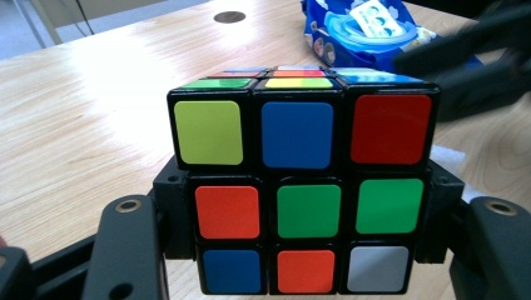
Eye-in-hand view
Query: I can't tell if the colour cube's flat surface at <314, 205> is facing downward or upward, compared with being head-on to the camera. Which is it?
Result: down
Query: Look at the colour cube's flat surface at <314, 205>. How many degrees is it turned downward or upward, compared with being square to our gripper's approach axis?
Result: 2° down
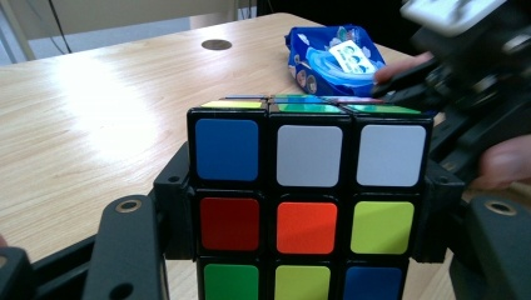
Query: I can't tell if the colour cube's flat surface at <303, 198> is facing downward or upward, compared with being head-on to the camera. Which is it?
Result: down
